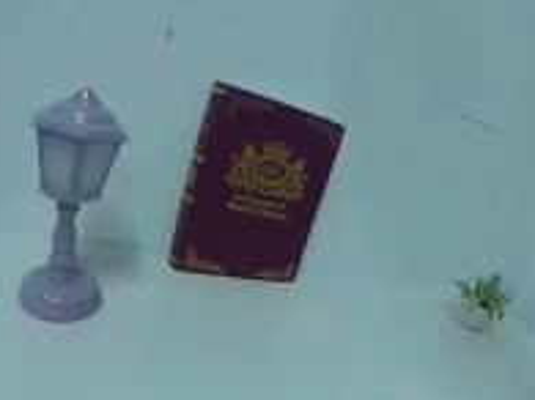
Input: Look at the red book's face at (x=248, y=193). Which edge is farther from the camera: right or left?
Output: right
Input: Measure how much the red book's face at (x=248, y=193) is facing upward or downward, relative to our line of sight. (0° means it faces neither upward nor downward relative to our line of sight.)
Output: down by 16°
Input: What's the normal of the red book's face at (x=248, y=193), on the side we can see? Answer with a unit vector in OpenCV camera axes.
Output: [0.25, 0.29, -0.93]
